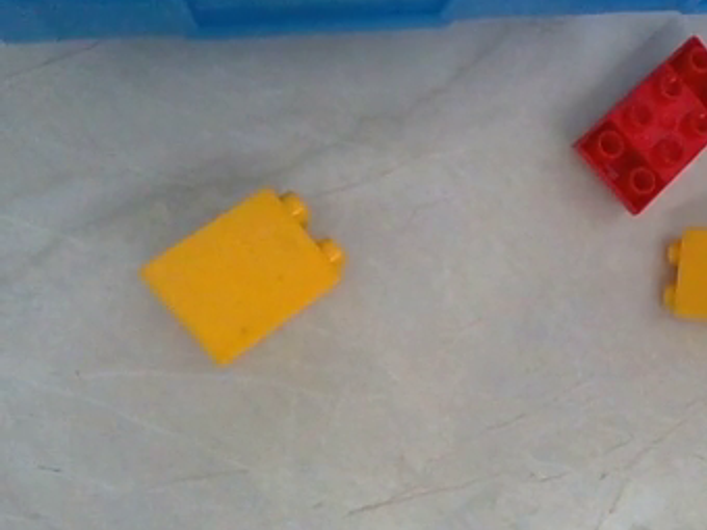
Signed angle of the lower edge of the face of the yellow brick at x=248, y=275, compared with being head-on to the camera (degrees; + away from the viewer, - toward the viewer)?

-5

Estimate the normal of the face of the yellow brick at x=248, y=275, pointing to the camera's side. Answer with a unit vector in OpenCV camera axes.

x=0.05, y=-0.10, z=-0.99

